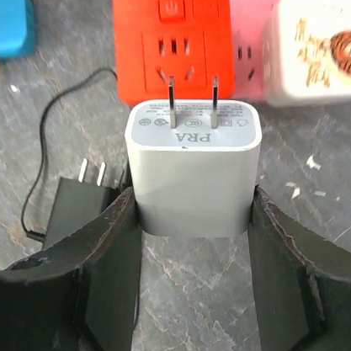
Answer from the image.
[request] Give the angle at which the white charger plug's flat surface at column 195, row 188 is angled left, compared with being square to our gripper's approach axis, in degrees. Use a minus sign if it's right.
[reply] -1
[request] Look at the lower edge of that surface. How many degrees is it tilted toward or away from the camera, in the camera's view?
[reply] 47° away from the camera
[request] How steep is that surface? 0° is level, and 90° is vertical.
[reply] 51°
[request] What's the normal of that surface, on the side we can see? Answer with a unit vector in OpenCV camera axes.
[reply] x=-0.03, y=0.70, z=-0.71
